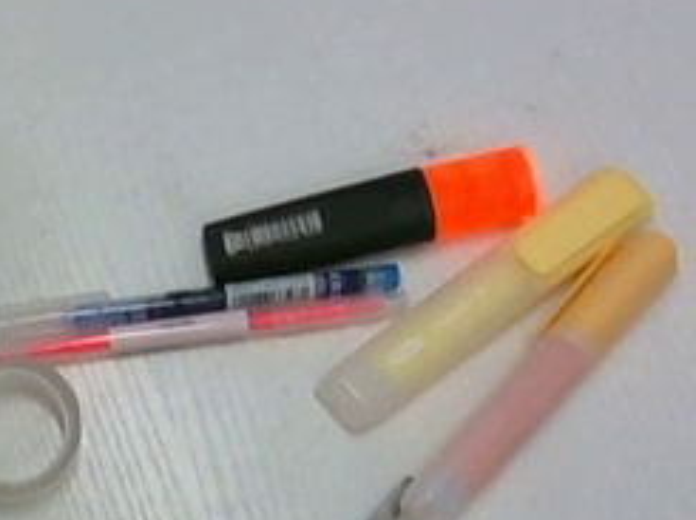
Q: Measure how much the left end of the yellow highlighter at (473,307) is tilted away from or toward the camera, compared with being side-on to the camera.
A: Toward the camera by 18 deg
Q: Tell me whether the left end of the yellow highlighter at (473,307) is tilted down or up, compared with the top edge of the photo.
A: Down
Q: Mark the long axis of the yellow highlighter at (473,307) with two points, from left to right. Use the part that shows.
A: (330,412) and (640,185)
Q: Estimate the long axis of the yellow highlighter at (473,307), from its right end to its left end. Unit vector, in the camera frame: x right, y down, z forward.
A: (-0.75, 0.60, -0.27)
